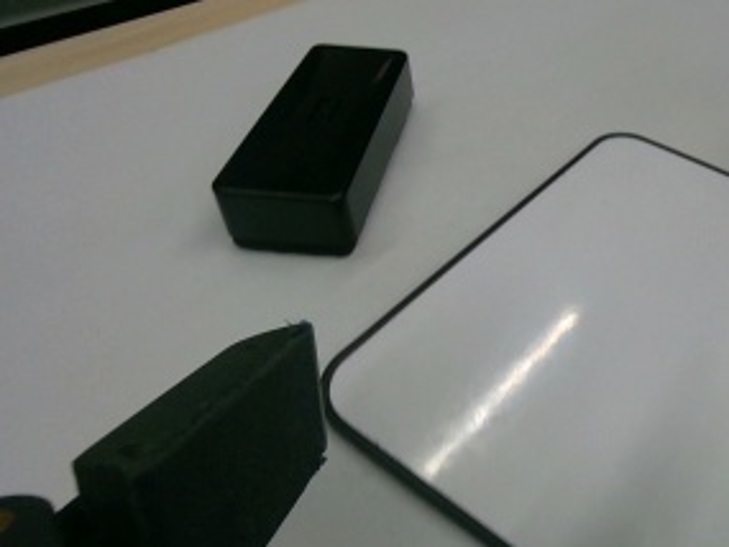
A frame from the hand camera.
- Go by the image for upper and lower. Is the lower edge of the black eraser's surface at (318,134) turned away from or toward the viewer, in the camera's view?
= Toward the viewer
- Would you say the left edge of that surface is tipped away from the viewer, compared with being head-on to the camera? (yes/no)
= Yes
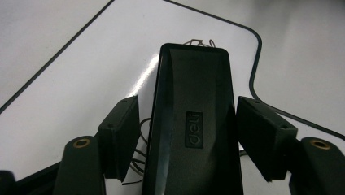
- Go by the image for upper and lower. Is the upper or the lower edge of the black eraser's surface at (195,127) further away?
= The upper edge
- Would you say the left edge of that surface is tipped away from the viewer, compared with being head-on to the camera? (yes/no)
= No
